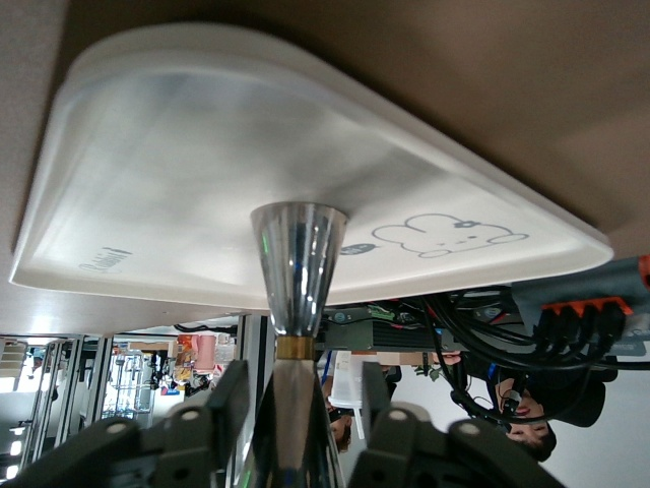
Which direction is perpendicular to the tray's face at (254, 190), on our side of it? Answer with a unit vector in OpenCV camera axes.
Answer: [-0.01, 0.97, -0.26]
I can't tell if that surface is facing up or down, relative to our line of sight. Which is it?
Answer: down
